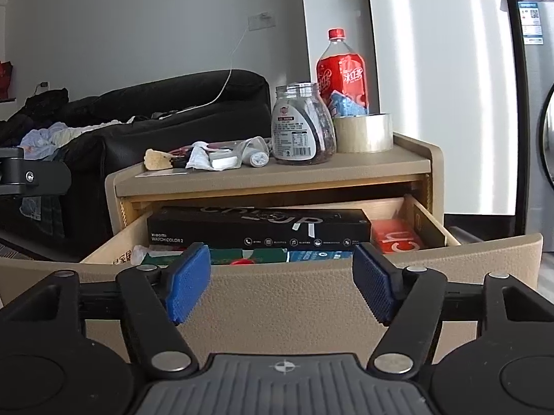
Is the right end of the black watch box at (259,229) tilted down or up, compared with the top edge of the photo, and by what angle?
Down by 1 deg
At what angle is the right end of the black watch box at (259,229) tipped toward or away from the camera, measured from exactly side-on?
Toward the camera by 5 deg
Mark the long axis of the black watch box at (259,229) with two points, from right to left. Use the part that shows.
(371,229) and (147,225)
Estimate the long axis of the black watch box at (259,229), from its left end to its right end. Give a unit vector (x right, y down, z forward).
(1.00, 0.01, -0.04)
